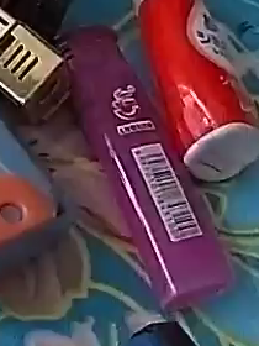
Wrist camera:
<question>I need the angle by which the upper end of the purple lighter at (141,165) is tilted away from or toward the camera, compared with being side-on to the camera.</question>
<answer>28° away</answer>
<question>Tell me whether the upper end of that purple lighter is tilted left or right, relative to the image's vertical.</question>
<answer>Left</answer>
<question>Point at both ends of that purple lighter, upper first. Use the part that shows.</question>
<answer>(77,29) and (197,302)</answer>
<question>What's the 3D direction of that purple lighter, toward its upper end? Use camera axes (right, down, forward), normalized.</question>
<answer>x=-0.37, y=-0.82, z=0.44</answer>
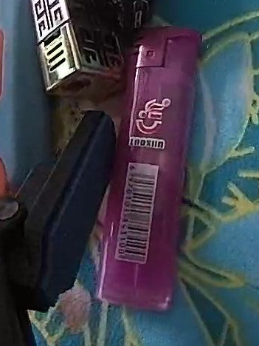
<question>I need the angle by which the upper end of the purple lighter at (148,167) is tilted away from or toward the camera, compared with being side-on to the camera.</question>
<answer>9° away</answer>
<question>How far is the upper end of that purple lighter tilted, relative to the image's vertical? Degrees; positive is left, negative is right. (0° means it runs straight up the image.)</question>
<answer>-7</answer>
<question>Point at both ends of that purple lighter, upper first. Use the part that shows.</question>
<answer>(168,26) and (132,307)</answer>
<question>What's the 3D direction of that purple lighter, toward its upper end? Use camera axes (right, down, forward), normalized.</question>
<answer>x=0.15, y=-0.98, z=0.13</answer>
